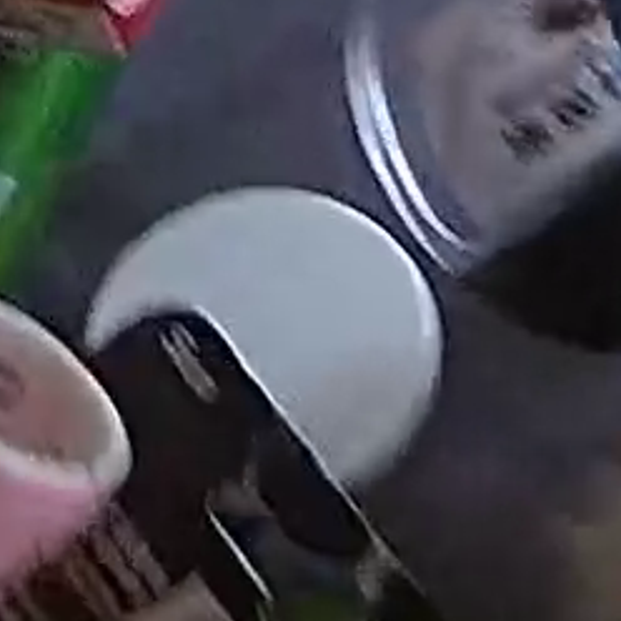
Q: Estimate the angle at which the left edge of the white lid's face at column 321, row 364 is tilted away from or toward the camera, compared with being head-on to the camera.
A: 5 degrees away from the camera
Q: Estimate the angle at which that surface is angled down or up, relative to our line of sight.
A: 4 degrees down
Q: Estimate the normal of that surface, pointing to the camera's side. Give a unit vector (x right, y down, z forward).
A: (-0.09, 0.04, -1.00)
